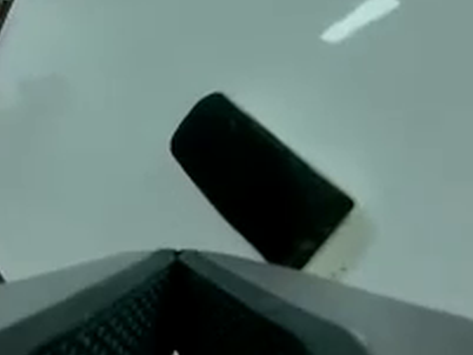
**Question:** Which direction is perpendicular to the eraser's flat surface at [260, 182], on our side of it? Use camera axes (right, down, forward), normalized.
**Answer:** (-0.53, -0.06, -0.85)

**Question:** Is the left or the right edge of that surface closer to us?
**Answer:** The right edge

